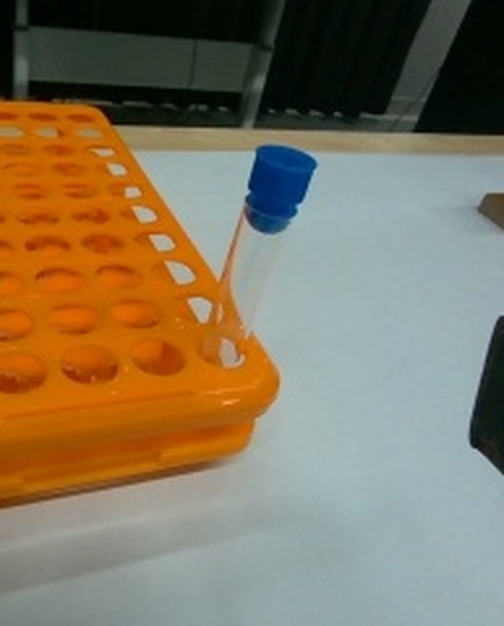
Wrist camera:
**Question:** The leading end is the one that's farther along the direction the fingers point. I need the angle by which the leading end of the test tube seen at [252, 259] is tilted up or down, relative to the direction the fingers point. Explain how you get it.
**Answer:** Ends: lower [214, 363]; upper [292, 148]
Axis, upper to lower (right, down, forward): (-0.27, 0.69, 0.67)
Fingers: (-0.18, -0.31, 0.93)
Result: Down by 63 degrees

